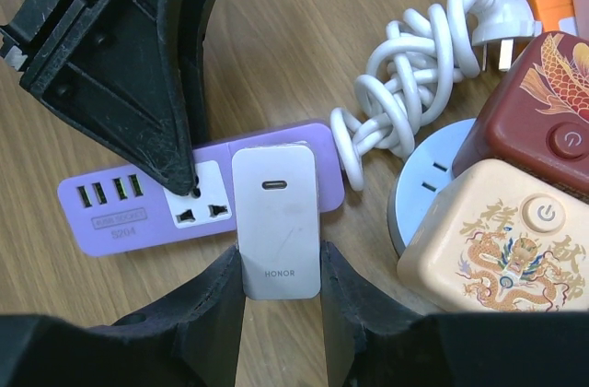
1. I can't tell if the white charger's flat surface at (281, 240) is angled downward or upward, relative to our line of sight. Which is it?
Down.
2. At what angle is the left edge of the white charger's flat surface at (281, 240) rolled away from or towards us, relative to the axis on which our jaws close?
1° towards.
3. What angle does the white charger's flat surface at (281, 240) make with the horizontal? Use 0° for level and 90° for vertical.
22°.
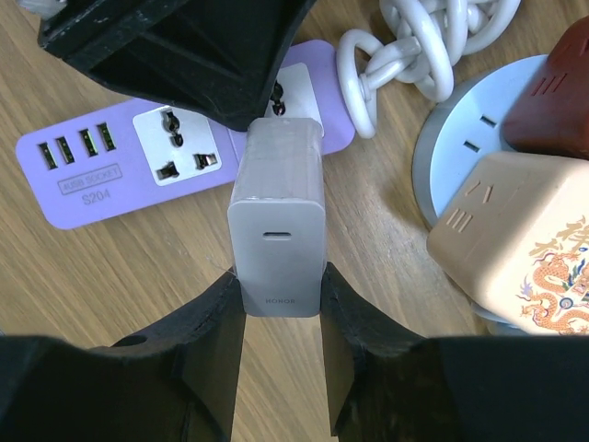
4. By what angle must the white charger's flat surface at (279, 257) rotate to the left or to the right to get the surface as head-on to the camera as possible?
Turn it 8° right.
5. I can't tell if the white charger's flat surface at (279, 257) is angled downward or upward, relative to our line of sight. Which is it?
Down.
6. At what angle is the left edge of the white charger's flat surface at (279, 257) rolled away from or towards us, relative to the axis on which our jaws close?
4° away.
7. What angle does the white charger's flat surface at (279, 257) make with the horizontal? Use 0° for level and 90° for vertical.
20°.
